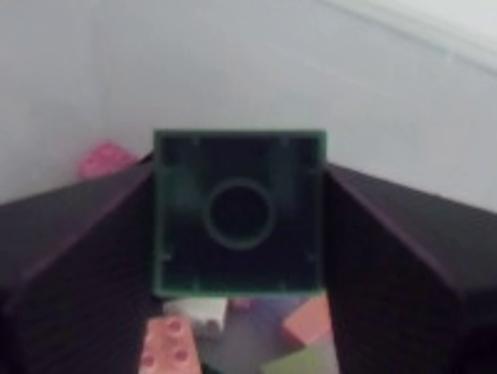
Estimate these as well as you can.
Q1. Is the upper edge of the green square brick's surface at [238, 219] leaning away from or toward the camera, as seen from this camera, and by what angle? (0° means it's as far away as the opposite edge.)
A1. 12° toward the camera

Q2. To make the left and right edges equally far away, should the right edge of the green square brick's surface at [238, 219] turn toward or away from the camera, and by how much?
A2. turn it 1° away from the camera

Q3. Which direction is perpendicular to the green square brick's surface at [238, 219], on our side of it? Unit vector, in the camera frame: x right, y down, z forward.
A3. [0.00, 0.15, -0.99]

